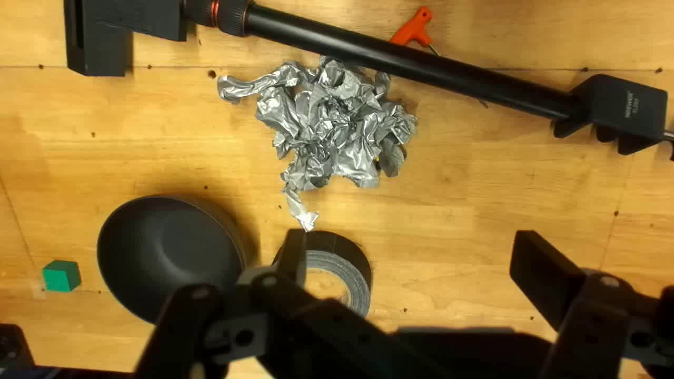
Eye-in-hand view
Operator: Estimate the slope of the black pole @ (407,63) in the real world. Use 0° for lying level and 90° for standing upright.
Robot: 0 degrees
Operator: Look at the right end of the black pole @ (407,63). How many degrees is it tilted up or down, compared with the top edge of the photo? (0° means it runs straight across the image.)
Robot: down by 16 degrees
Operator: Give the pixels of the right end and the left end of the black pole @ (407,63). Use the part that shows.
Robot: (580,112) and (245,17)
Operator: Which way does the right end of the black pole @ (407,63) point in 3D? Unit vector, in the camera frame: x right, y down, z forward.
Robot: [0.96, 0.27, 0.01]
